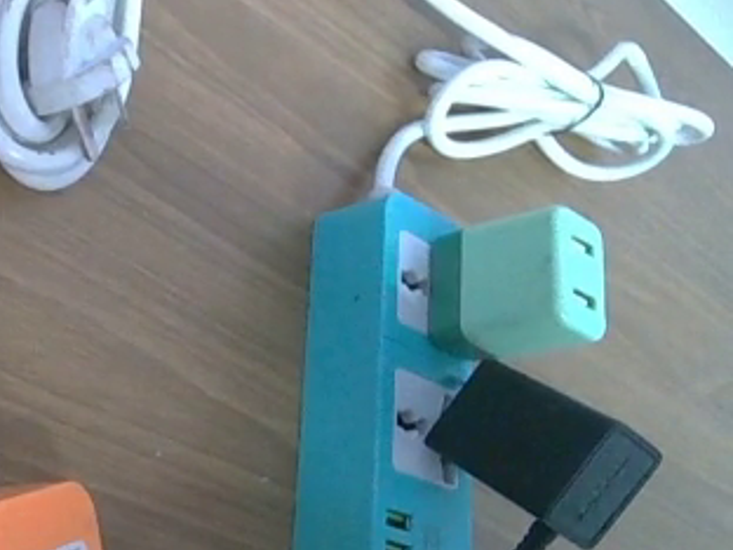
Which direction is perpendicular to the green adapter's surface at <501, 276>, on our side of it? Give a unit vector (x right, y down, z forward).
(-0.61, -0.33, -0.72)

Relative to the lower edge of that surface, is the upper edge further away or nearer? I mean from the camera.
Further away.

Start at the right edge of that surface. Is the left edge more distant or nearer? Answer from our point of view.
More distant.

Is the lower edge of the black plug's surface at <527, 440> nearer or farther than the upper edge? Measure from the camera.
Nearer.

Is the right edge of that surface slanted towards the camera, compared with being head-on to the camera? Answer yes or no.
Yes.

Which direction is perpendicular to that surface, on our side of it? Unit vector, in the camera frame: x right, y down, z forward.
(-0.64, -0.43, -0.64)

